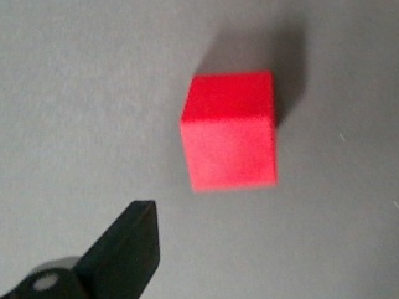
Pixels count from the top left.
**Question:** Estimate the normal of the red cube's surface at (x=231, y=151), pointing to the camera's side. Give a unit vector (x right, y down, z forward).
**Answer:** [-0.12, 0.59, -0.80]

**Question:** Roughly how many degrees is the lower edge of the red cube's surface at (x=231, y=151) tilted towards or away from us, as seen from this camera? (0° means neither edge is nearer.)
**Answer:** 37 degrees away from us

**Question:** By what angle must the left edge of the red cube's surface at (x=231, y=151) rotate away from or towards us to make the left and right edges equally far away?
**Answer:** turn it 4 degrees towards us

